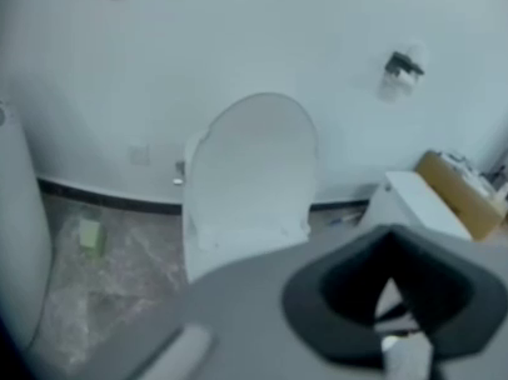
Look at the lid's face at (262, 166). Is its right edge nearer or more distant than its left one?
More distant
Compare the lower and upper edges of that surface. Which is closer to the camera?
The upper edge
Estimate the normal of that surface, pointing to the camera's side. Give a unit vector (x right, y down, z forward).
[0.16, 0.58, -0.80]
